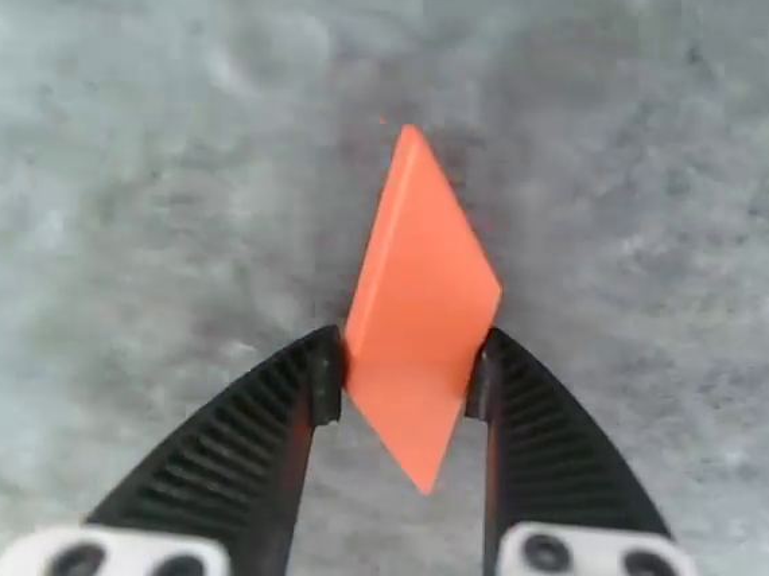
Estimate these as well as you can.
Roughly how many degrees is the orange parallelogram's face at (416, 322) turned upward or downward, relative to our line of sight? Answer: 27 degrees down.
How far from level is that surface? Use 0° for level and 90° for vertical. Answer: 10 degrees.
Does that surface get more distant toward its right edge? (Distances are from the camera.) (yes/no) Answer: Yes.
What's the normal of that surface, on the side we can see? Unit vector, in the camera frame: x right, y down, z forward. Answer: [0.15, 0.39, -0.91]
